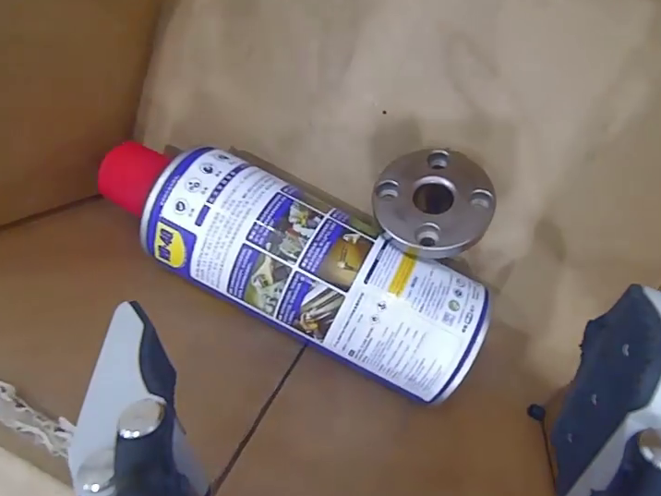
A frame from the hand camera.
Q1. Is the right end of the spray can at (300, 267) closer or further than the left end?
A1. closer

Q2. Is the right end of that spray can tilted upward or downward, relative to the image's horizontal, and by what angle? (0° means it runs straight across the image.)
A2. 29° downward

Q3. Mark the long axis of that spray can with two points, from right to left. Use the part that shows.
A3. (472, 362) and (104, 159)

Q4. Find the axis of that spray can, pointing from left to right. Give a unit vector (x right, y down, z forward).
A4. x=0.87, y=0.48, z=-0.12

